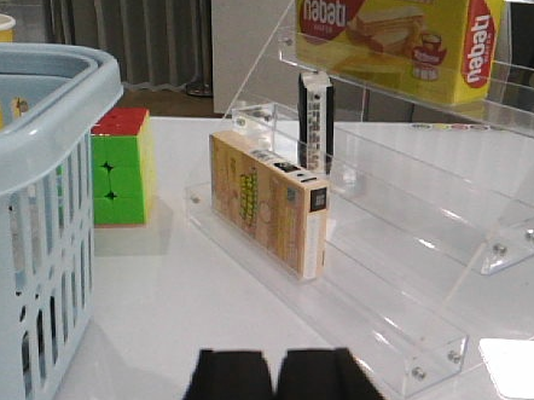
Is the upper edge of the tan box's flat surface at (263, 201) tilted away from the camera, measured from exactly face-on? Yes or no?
no
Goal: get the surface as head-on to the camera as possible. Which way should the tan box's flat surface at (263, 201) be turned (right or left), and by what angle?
turn it right by 59 degrees
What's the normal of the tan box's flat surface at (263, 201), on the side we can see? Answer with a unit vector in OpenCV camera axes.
x=-0.84, y=0.18, z=-0.51
